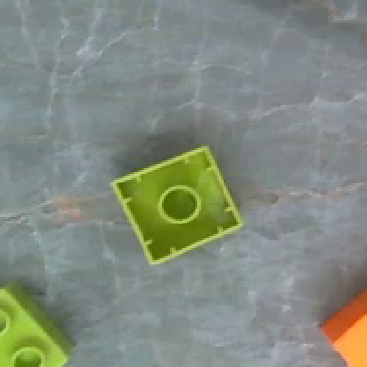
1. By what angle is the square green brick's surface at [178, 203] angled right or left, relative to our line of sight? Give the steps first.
Normal (right, down, forward): [0.02, 0.04, -1.00]
Result: right by 1°
